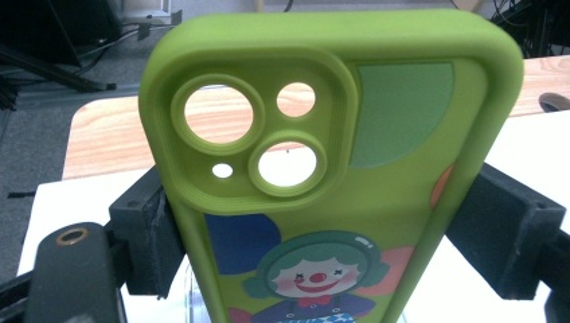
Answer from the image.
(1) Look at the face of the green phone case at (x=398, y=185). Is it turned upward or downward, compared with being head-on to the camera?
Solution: Downward
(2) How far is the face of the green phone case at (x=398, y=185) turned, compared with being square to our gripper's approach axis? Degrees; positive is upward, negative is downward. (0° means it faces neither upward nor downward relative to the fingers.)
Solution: -18
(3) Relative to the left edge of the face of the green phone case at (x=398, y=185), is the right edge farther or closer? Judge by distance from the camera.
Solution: Farther
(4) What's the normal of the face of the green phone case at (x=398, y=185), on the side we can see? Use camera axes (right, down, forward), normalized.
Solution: x=0.09, y=0.58, z=-0.81
